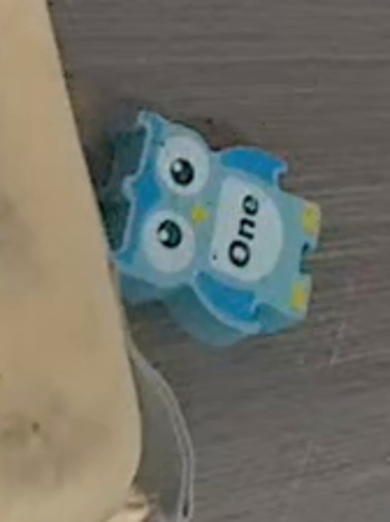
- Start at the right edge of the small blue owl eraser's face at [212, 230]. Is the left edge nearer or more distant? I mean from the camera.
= Nearer
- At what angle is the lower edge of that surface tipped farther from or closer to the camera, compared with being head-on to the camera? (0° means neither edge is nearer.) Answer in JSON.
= {"direction": "closer", "degrees": 16}
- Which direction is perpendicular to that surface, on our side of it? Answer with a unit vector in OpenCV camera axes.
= (0.51, -0.23, -0.83)
